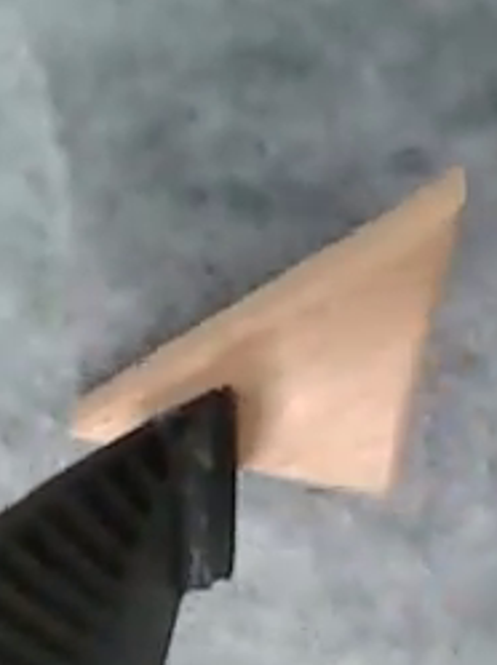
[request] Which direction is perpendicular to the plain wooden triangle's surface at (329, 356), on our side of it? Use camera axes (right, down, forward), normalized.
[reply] [-0.12, 0.46, -0.88]
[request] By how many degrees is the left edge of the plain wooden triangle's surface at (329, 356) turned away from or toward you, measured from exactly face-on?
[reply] 4 degrees away from me
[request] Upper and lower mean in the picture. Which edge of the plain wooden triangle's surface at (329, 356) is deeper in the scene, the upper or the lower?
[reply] The lower edge
